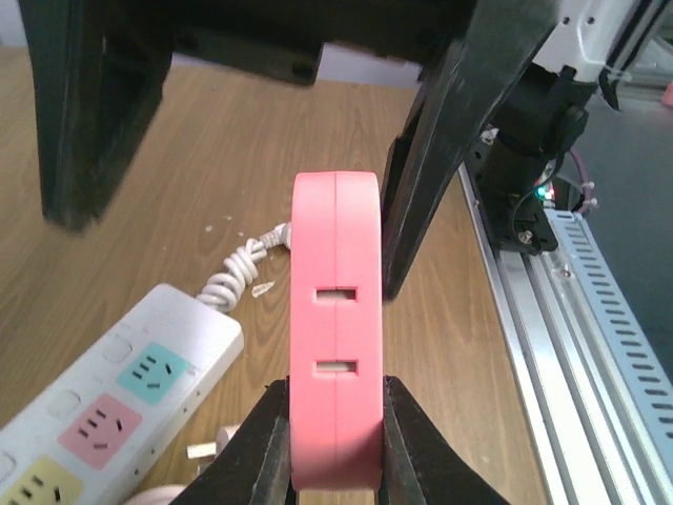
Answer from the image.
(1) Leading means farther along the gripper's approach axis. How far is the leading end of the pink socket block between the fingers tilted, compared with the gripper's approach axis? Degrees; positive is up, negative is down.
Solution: 57
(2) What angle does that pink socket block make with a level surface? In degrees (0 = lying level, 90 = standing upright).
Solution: 35°.
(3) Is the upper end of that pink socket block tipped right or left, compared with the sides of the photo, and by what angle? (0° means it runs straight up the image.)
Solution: 0°.
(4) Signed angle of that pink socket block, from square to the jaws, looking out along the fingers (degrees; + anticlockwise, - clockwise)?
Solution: 0
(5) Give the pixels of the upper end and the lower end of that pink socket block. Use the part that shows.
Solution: (335, 172) and (337, 489)
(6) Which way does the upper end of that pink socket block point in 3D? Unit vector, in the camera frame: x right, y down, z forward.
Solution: [-0.01, -0.99, 0.13]
